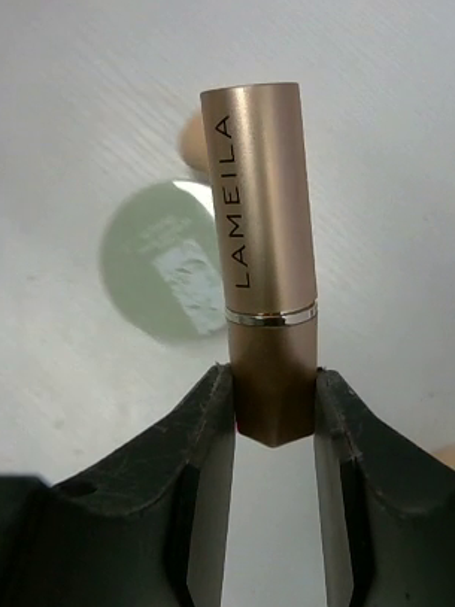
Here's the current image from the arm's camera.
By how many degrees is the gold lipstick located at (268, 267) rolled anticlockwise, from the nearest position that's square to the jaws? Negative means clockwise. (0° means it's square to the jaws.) 5
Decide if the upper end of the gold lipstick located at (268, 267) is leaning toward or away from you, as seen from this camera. toward
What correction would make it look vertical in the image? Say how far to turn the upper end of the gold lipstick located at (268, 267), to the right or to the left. turn it 5 deg right
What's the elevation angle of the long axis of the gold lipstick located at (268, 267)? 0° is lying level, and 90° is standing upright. 18 deg
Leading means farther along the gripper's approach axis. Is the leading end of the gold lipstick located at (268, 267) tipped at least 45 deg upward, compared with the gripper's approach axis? yes
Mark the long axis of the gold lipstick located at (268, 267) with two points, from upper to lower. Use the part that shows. (253, 85) and (283, 444)
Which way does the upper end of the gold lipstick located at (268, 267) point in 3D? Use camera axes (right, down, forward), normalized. (-0.10, -0.96, -0.27)
